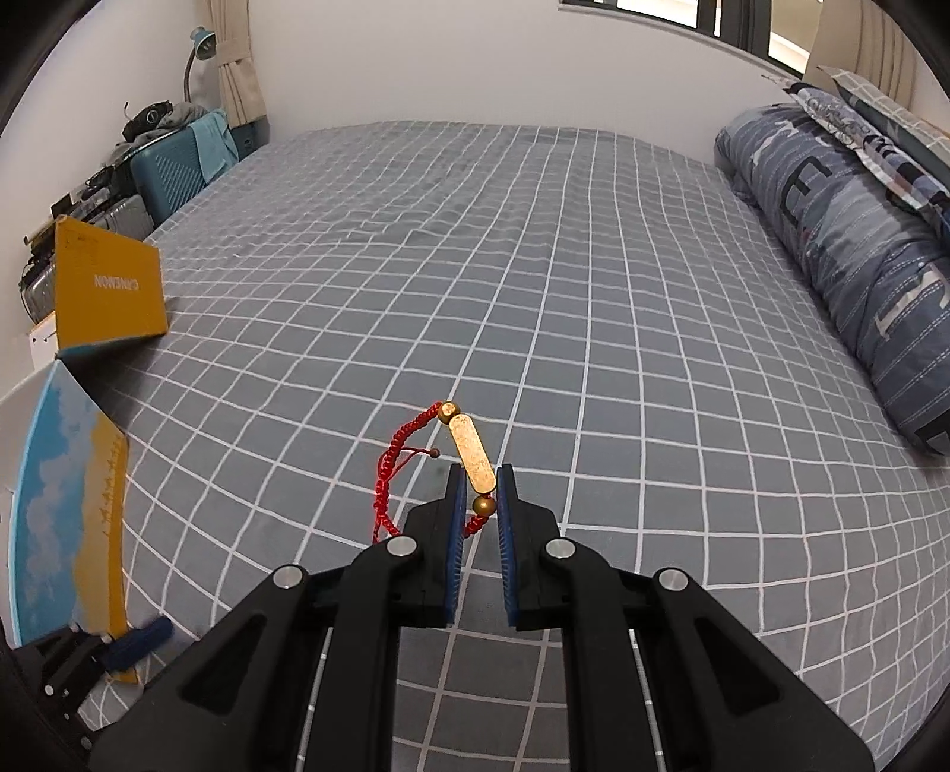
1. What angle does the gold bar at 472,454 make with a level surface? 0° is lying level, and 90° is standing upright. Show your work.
Ends: upper 458,413; lower 487,494
Axis, lower to upper (right, down, forward): (-0.30, -0.76, 0.58)
Up: (0.00, -0.68, -0.74)
Result: 5°
